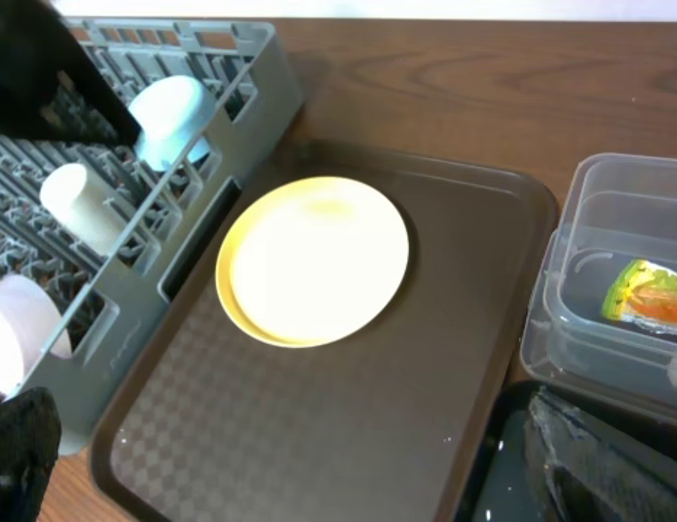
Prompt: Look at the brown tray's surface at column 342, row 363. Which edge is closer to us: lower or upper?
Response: lower

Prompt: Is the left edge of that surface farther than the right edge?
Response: yes

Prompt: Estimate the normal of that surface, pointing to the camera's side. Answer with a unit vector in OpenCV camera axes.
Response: x=-0.20, y=-0.50, z=-0.84

